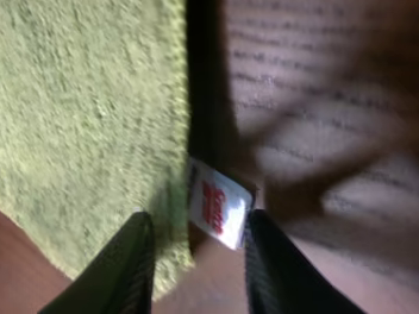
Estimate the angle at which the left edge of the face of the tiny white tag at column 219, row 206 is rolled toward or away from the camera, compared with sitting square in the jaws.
Away from the camera by 27 deg
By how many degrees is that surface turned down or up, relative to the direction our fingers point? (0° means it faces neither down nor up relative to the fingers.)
Down by 3 deg
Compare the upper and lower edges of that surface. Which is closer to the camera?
The upper edge
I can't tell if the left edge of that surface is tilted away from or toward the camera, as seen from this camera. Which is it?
Away from the camera
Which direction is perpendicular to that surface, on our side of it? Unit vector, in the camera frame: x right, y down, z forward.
x=-0.44, y=0.52, z=-0.73
